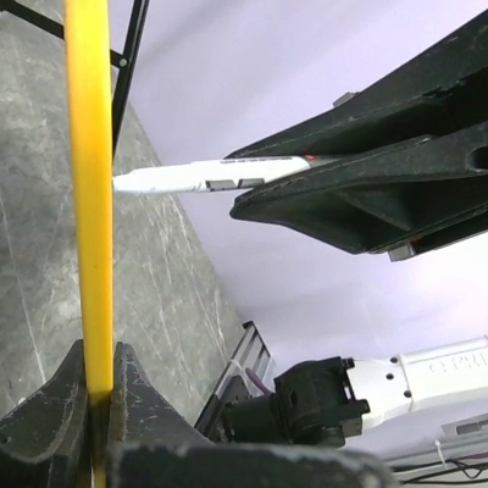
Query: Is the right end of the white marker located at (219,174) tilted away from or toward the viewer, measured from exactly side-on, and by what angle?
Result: 36 degrees away
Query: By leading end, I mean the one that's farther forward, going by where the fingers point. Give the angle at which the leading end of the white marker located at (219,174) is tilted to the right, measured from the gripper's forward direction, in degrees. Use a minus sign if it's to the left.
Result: 66
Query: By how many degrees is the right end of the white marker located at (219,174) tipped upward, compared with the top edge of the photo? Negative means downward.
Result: 7
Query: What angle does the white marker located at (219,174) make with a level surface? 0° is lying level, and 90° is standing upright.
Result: 39 degrees
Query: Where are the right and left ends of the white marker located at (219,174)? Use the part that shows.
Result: (336,161) and (113,187)
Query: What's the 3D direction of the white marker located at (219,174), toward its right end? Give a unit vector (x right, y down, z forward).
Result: [0.79, -0.14, 0.59]
